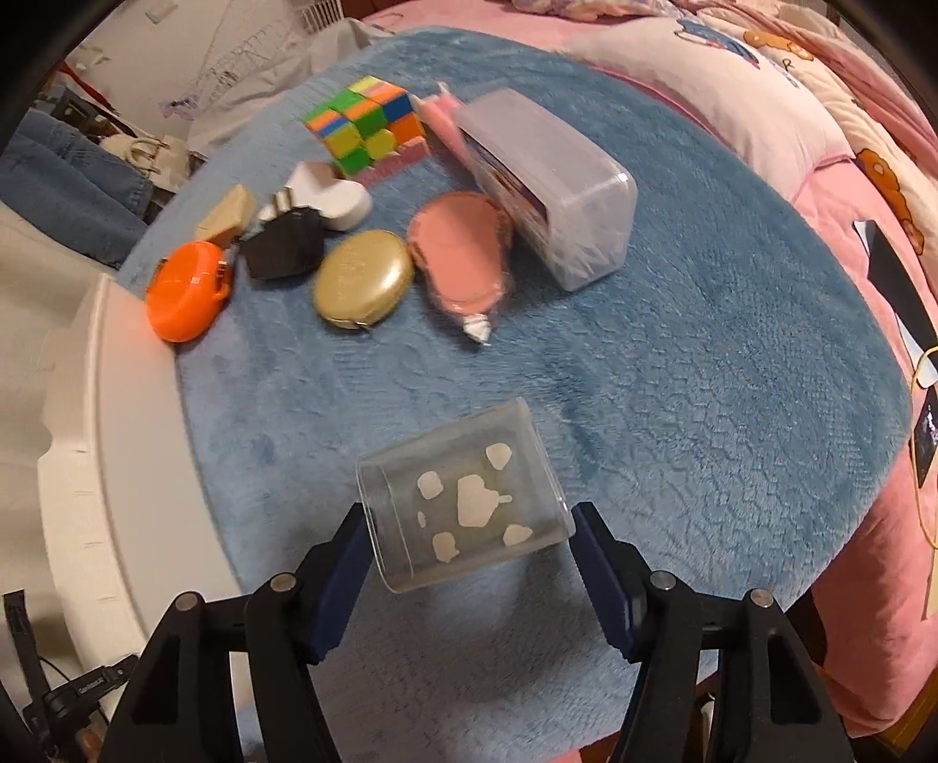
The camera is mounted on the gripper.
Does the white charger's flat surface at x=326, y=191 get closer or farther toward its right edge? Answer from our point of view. Closer.
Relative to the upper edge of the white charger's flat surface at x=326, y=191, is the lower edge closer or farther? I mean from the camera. Closer.
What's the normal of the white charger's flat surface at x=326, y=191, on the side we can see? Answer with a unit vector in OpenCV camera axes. x=-0.12, y=-0.27, z=-0.95
